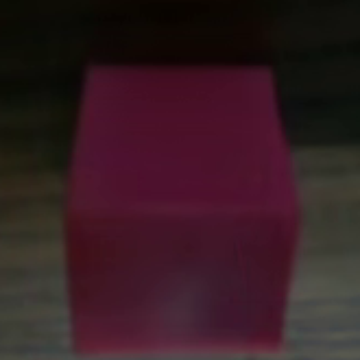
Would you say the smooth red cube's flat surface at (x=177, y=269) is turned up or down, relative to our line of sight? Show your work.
Normal (right, down, forward): (0.02, 0.65, -0.76)
Result: down
